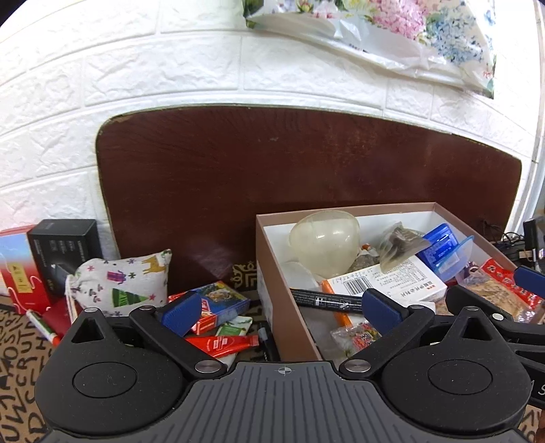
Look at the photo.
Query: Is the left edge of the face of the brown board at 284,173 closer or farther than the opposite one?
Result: closer
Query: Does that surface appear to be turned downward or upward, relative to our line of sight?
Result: down
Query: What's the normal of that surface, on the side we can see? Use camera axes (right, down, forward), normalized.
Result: (0.21, 0.43, -0.88)
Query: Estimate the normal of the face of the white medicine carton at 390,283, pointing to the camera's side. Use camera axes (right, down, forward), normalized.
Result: (-0.11, -0.89, -0.44)
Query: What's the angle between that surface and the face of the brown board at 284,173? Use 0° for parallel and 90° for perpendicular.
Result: 89 degrees
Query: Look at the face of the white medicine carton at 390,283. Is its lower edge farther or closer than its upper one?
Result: closer
